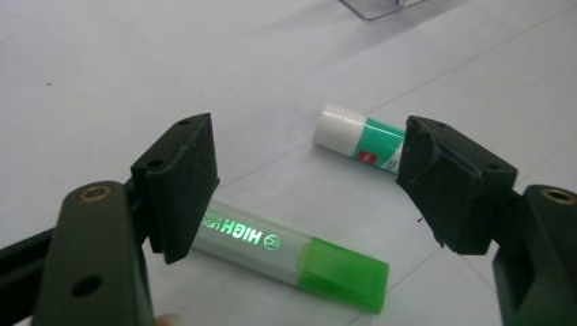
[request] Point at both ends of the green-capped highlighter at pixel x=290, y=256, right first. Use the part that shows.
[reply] x=386, y=293 and x=202, y=221
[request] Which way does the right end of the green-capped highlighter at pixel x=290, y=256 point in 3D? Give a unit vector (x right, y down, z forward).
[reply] [0.94, 0.32, -0.14]
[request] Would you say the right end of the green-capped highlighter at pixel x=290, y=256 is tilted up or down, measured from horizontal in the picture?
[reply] down
